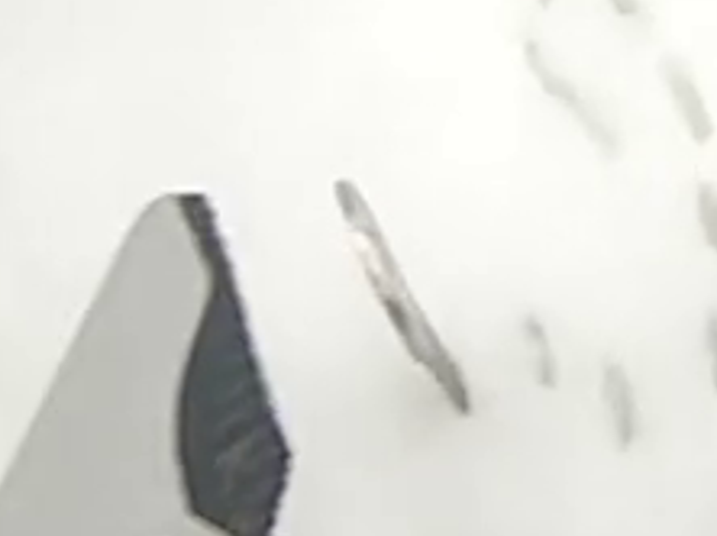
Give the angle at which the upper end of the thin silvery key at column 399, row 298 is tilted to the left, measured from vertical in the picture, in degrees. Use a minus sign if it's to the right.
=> 29
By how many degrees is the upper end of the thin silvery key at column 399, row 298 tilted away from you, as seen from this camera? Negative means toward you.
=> 15
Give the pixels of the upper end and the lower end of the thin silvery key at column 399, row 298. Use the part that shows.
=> column 336, row 182 and column 462, row 413
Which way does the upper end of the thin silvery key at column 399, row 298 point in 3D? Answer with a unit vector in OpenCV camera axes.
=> x=-0.45, y=-0.84, z=0.29
